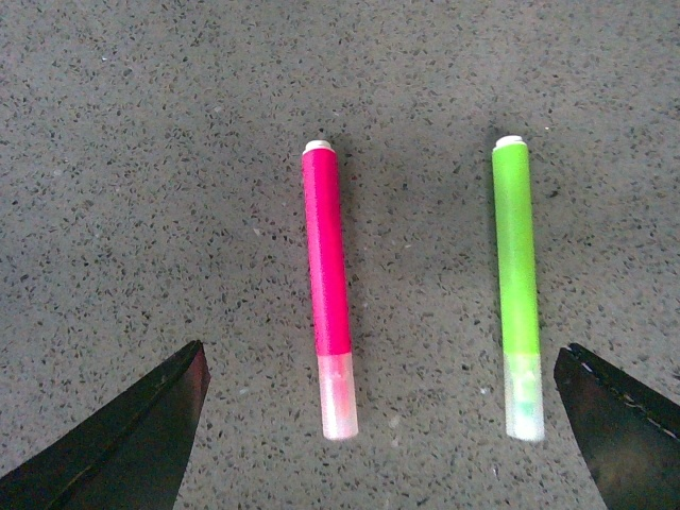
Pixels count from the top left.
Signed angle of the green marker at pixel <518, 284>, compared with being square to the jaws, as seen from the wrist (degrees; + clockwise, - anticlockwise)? -2
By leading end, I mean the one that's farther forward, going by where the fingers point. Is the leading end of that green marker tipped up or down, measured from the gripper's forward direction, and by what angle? 54 degrees up
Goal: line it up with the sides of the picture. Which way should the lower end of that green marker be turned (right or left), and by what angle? turn it 3 degrees left
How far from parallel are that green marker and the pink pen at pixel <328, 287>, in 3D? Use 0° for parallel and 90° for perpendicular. 4 degrees
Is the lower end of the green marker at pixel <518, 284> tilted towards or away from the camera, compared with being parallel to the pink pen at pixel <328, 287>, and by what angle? 1 degree away
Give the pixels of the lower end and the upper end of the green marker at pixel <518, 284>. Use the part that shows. <526, 440> and <509, 136>
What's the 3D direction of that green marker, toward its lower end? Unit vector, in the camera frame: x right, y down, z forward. [0.01, 0.99, -0.12]
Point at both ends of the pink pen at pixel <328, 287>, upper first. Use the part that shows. <318, 140> and <340, 439>
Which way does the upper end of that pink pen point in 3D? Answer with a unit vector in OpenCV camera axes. [-0.08, -0.98, 0.16]
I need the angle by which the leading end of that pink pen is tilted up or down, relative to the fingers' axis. 51 degrees up
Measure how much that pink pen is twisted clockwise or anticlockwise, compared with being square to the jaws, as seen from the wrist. 7 degrees anticlockwise
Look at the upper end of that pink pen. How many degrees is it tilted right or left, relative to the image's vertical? 4 degrees left
